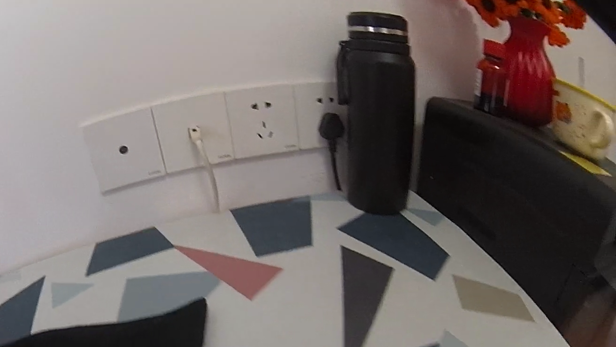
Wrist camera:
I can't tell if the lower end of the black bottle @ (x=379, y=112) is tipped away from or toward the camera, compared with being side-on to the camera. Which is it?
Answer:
Away.
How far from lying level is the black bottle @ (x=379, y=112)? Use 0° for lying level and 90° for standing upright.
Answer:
86°.
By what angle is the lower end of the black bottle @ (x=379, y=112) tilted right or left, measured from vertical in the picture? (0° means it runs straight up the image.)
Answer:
4° right.
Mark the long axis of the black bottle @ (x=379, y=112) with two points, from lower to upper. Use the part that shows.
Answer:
(x=382, y=214) and (x=366, y=12)
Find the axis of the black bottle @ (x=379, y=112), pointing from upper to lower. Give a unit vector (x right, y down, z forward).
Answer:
[0.09, 0.93, 0.36]
